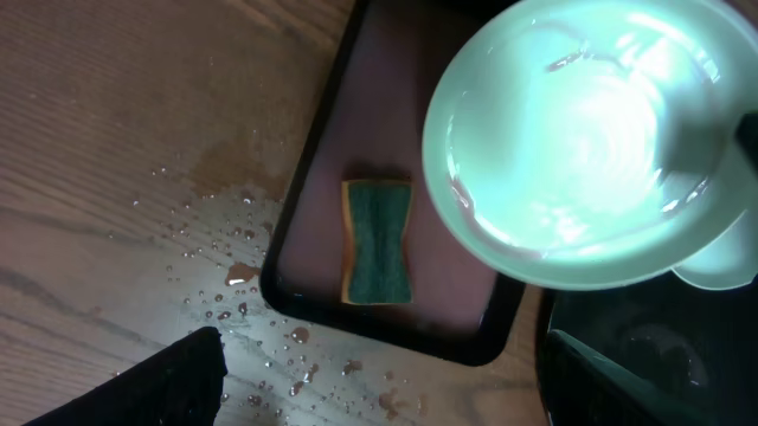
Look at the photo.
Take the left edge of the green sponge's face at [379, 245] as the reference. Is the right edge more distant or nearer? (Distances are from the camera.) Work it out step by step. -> Normal (right, down, forward): [0.16, 0.02, -0.99]
Result: More distant.
